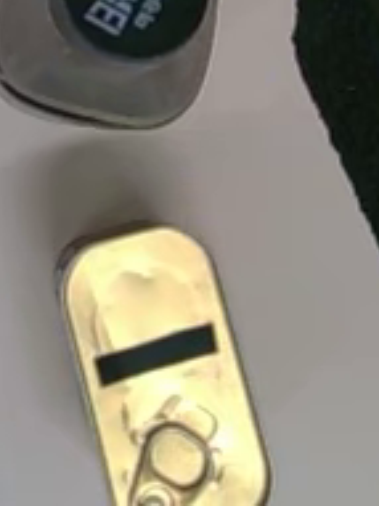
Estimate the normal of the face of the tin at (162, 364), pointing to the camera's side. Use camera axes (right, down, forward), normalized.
[0.20, 0.12, -0.97]
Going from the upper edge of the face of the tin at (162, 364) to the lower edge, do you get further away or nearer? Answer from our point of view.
further away
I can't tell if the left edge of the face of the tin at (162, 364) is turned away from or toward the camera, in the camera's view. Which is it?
toward
